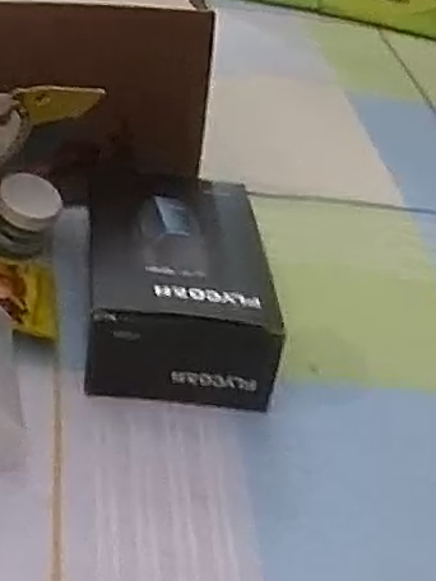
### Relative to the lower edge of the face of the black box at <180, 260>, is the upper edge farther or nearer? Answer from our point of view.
Farther

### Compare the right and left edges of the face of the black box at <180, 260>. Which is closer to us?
Left

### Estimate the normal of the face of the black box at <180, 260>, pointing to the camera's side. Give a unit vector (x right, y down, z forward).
(0.15, -0.84, -0.53)

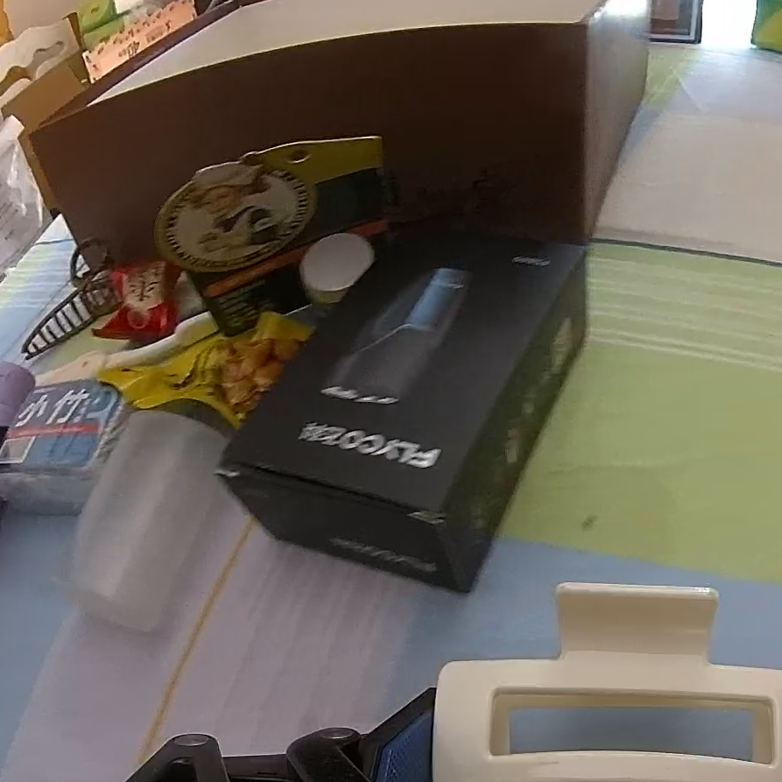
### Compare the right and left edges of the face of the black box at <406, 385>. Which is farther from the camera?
Left

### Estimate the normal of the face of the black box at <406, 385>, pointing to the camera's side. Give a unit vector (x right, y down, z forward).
(-0.24, -0.71, -0.67)

